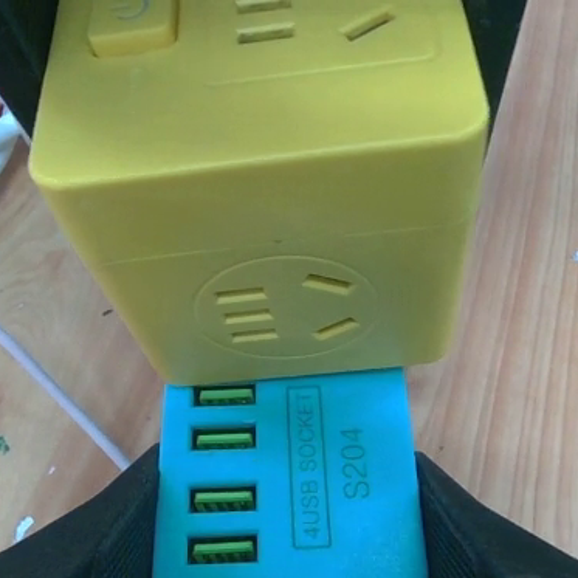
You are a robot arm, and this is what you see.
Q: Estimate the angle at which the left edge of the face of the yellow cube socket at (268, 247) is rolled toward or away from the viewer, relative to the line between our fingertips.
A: 4° toward
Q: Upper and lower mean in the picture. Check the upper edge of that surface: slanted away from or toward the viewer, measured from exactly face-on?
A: toward
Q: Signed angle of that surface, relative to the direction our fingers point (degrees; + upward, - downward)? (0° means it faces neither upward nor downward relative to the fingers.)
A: -10
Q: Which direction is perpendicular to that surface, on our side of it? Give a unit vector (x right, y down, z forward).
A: (0.04, 0.79, -0.61)
